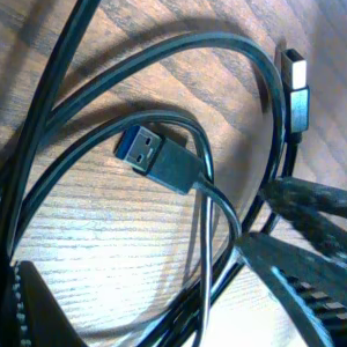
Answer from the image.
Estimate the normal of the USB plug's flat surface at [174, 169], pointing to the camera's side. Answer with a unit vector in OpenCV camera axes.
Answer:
(0.74, 0.42, -0.52)
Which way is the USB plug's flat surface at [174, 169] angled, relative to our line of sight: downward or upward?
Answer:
Down
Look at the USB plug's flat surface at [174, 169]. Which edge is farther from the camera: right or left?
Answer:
Right
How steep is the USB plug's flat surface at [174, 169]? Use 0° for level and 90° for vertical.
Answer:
5 deg
